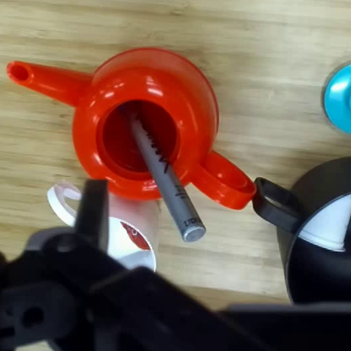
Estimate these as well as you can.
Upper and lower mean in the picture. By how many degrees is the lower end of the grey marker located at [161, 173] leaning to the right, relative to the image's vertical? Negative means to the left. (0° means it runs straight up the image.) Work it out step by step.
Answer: Ends: lower [198, 239]; upper [125, 108]
Result: 29
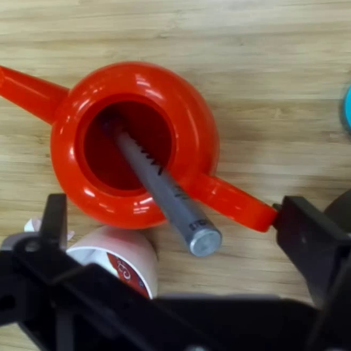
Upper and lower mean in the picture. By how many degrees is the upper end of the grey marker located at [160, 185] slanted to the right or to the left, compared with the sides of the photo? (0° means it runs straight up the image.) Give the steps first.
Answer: Ends: upper [109, 122]; lower [213, 252]
Result: left by 39°
